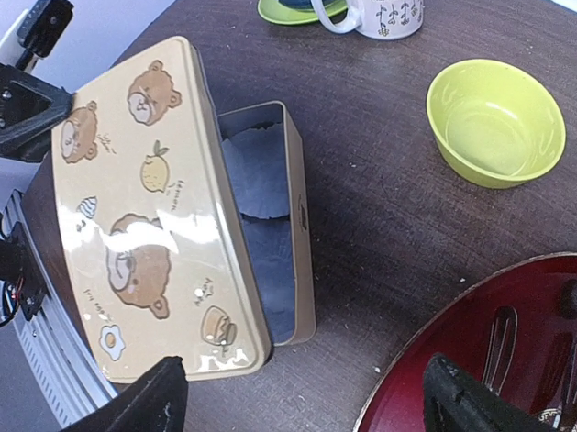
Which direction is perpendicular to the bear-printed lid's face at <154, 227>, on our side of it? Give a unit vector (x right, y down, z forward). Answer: x=-0.20, y=-0.01, z=-0.98
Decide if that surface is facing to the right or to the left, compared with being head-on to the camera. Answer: to the left
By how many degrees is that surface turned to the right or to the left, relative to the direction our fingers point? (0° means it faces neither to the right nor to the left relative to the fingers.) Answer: 10 degrees to the left
